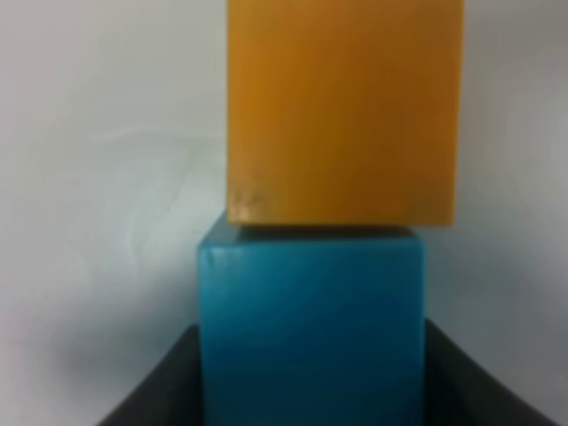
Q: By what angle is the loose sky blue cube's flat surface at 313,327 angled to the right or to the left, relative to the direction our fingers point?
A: 3° left
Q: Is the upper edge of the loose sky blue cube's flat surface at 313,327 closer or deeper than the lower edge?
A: Closer
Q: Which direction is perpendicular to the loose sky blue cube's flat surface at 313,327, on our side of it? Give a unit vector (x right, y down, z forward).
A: (-0.02, 0.15, -0.99)
